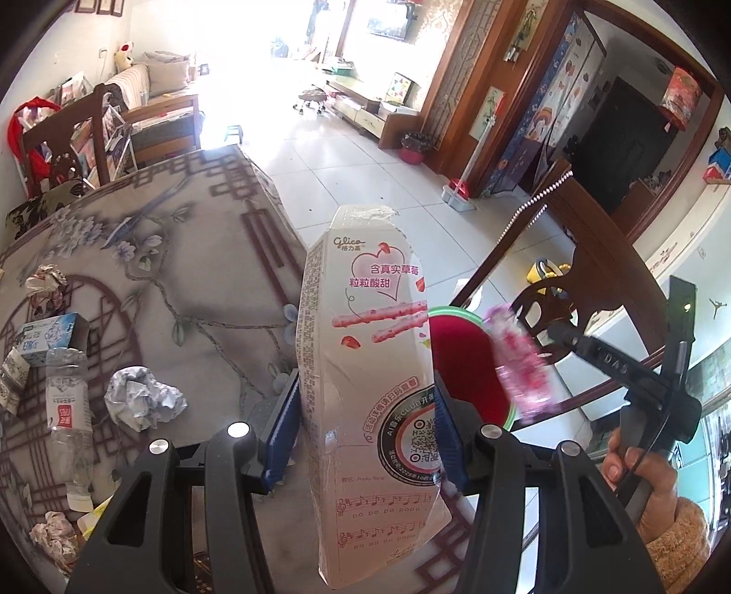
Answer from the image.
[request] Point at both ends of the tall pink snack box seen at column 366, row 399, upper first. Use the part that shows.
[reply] column 359, row 204 and column 373, row 588
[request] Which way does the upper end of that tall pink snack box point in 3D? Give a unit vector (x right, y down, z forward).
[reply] (-0.04, -0.97, 0.23)
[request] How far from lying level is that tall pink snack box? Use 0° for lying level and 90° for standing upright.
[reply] 21 degrees
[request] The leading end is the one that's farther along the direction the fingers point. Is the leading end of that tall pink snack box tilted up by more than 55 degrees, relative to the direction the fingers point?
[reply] yes
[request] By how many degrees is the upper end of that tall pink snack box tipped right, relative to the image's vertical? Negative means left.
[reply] -2
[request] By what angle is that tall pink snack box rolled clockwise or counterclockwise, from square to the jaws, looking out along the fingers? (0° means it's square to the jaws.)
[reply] counterclockwise by 3 degrees
